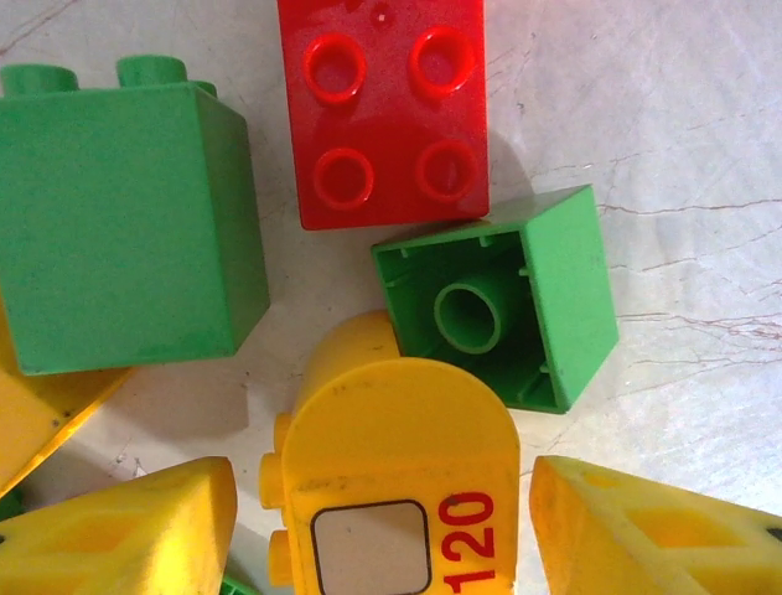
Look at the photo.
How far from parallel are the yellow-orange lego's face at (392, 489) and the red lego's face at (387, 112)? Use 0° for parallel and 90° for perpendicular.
6 degrees
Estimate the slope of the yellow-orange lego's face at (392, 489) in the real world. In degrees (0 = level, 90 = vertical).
5 degrees
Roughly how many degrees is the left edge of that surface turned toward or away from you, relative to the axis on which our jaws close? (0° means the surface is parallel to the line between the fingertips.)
3 degrees toward
